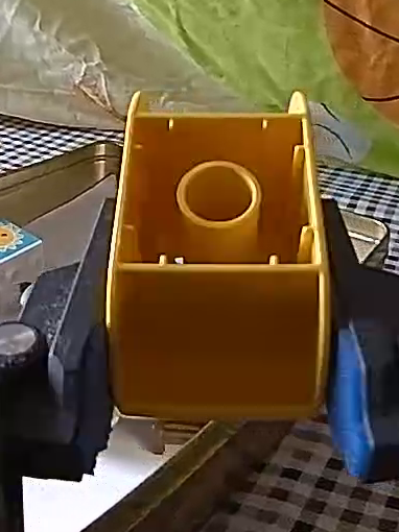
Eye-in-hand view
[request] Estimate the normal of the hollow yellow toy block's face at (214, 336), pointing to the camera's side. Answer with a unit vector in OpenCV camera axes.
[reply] x=-0.04, y=0.42, z=-0.91
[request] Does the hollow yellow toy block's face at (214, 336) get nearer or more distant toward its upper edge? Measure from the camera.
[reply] Nearer
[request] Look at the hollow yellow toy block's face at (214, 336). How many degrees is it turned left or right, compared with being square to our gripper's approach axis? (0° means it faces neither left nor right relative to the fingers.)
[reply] Left by 1 degree
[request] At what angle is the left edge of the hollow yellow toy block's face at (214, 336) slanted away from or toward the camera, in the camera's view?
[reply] Away from the camera by 1 degree
